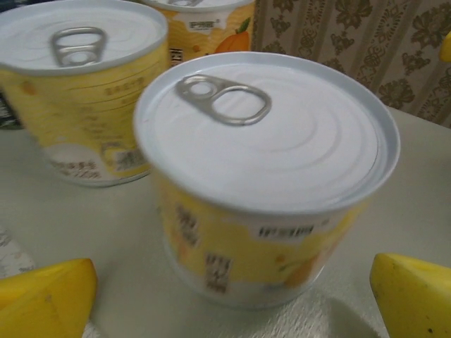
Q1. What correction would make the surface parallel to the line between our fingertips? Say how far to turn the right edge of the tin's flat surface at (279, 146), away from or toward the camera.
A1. turn it 4 deg toward the camera

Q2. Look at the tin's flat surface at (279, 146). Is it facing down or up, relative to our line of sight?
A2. up

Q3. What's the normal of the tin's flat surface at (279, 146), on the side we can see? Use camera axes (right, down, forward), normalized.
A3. (0.04, -0.68, -0.73)

